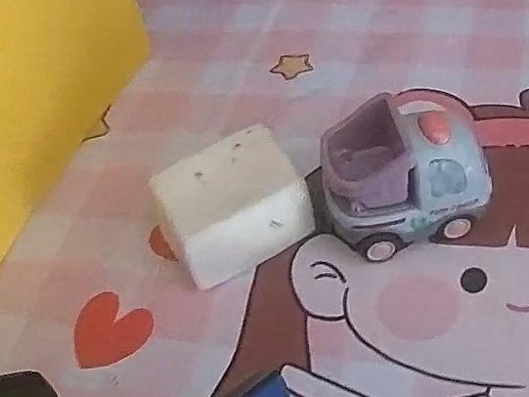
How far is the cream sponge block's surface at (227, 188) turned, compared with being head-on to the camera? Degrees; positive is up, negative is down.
43
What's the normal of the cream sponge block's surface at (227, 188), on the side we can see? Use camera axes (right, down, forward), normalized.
(-0.22, -0.64, -0.73)
